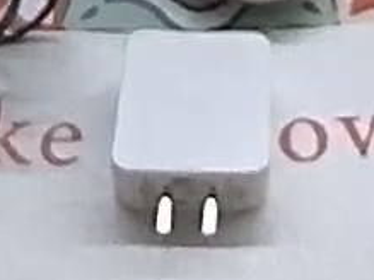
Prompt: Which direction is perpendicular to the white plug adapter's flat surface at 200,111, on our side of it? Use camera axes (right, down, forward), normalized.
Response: [-0.02, -0.57, -0.82]

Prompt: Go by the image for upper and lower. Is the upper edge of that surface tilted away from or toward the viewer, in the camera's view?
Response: away

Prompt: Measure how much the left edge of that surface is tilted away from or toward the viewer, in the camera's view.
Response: 1 deg away

